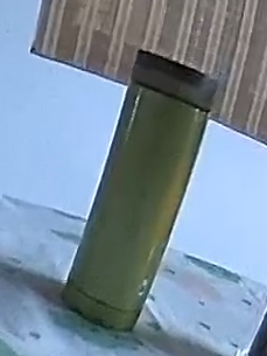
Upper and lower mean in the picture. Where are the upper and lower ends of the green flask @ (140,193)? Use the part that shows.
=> (179,62) and (94,324)
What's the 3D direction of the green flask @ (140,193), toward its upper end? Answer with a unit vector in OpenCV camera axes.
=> x=0.34, y=-0.93, z=-0.10
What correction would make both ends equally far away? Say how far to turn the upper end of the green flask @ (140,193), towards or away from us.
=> Turn it 7 deg away from us.
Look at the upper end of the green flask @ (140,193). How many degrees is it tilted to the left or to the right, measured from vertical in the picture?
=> 18 deg right.
